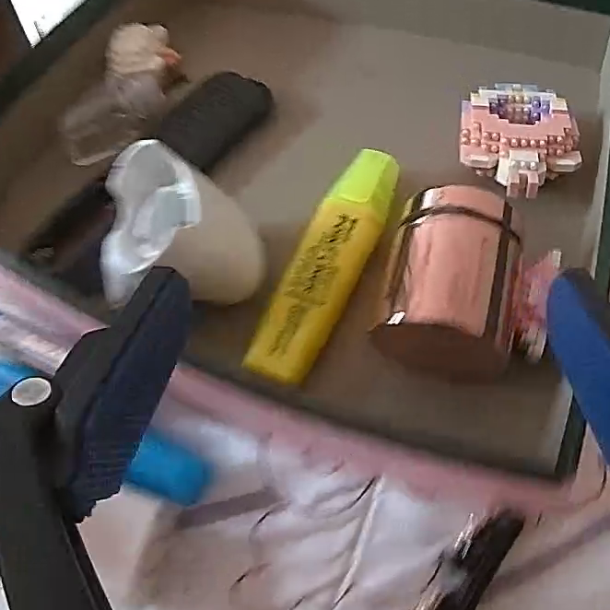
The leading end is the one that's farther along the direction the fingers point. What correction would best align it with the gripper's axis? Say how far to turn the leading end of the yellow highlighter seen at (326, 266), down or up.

Turn it 37° down.

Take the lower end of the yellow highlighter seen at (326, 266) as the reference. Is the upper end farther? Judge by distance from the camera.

Yes.

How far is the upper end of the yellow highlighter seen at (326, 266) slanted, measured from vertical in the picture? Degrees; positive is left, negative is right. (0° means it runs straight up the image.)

-26

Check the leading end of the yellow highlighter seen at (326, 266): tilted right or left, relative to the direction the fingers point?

Right.

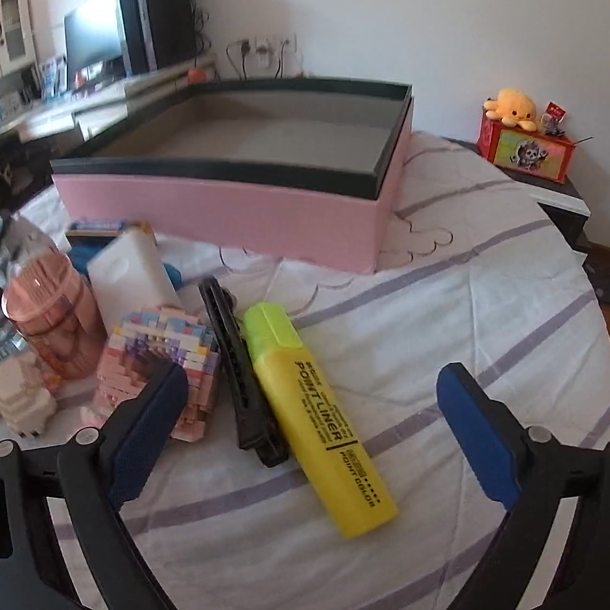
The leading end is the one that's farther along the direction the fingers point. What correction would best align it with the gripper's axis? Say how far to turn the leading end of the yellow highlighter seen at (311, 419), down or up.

Turn it 33° down.

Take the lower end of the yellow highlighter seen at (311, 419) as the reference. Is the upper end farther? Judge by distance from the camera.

Yes.

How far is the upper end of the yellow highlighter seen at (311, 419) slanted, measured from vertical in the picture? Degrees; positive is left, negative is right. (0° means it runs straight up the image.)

27

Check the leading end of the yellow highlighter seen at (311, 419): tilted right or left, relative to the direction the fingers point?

Left.

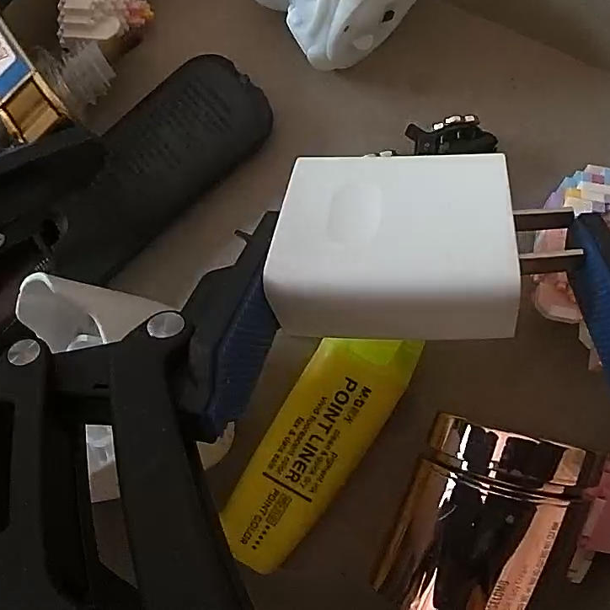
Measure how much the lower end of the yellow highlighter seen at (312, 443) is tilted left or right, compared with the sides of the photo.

34° left.

